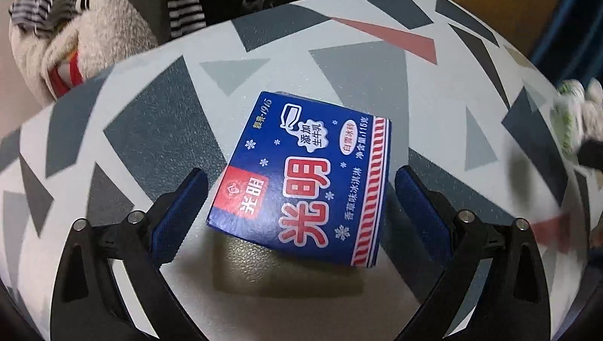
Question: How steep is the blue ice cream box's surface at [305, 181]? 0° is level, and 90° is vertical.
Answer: 2°.

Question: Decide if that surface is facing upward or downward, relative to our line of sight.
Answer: Up.

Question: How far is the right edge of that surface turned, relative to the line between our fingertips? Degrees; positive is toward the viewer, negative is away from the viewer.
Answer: 0

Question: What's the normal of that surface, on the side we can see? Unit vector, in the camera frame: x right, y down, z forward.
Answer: x=0.01, y=-0.33, z=-0.94

